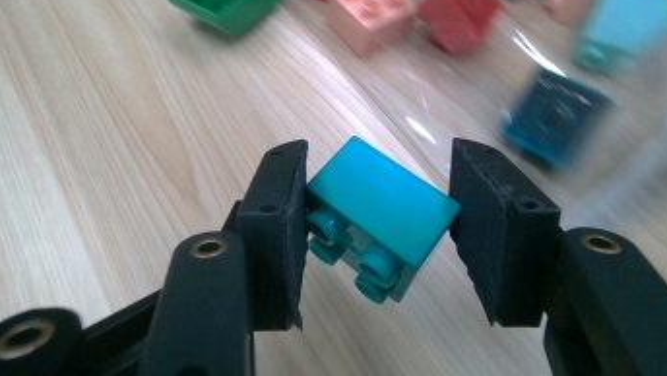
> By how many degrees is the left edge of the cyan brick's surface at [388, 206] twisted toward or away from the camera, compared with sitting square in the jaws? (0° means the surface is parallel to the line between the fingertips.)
toward by 3 degrees
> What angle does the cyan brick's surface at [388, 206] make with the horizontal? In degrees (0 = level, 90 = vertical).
3 degrees
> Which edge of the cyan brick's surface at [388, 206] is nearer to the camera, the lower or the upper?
lower
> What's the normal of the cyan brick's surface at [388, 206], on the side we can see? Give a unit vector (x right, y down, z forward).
[0.05, -0.41, -0.91]
